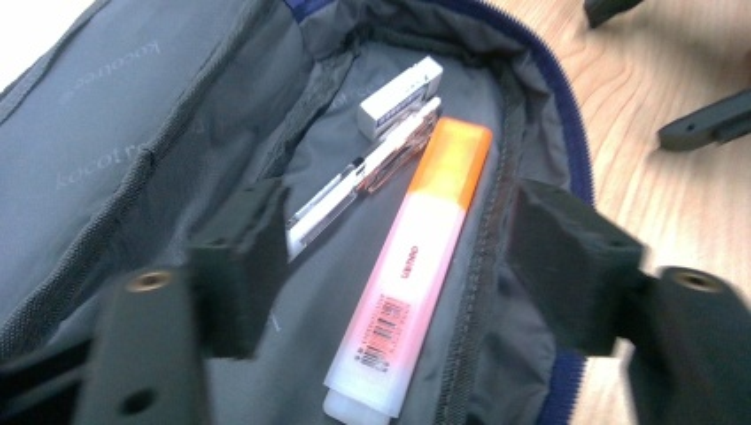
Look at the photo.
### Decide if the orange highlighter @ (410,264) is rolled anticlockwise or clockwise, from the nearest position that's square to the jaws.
Clockwise.

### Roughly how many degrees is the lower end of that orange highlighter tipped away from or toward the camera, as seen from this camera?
23 deg toward.

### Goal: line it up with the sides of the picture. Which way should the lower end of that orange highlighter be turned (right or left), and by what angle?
Turn it 20 deg right.

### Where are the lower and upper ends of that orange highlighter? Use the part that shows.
(353,419) and (464,121)

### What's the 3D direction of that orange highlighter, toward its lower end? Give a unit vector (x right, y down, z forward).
[-0.37, 0.83, -0.42]

